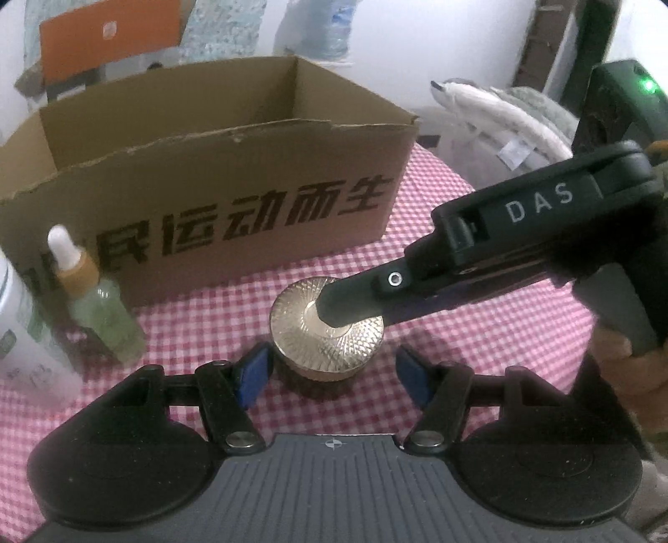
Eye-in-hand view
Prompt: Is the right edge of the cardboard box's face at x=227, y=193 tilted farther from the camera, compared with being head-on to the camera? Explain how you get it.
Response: Normal (right, down, forward): x=0.45, y=0.72, z=-0.53
Result: Yes

